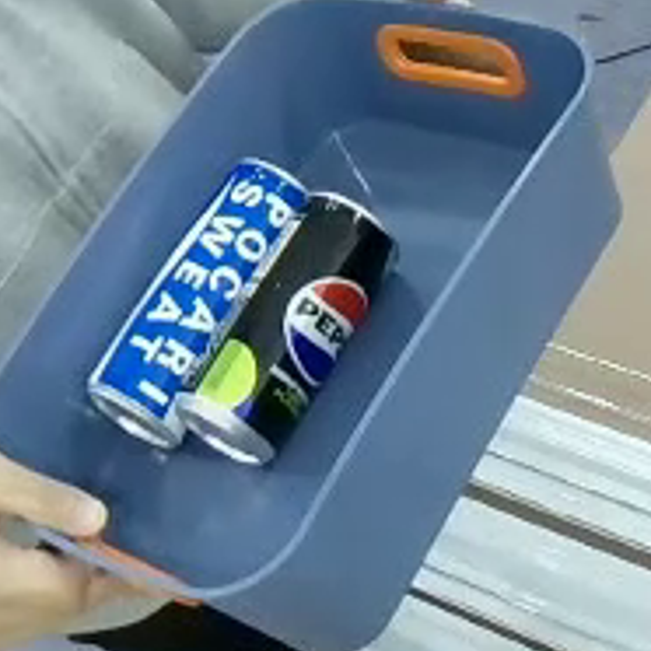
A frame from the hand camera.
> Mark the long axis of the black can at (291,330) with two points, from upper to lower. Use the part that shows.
(368,211) and (217,450)
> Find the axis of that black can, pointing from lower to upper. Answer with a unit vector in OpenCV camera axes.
(0.51, -0.81, 0.28)
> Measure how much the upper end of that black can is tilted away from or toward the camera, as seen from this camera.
15 degrees away from the camera
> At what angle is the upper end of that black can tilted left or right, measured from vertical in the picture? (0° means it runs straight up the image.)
32 degrees right
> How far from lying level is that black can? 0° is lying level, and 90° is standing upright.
4 degrees
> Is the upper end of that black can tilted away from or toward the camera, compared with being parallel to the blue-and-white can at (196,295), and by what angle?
4 degrees toward the camera
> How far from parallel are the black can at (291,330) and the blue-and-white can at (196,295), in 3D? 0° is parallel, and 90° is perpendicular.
5 degrees
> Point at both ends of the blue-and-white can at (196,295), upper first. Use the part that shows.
(280,168) and (116,425)
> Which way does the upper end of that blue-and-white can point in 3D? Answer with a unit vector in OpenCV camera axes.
(0.48, -0.80, 0.35)
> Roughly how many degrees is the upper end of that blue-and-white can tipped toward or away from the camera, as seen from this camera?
19 degrees away from the camera
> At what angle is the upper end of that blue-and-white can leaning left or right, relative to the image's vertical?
32 degrees right
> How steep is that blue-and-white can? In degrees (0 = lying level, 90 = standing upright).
1 degree
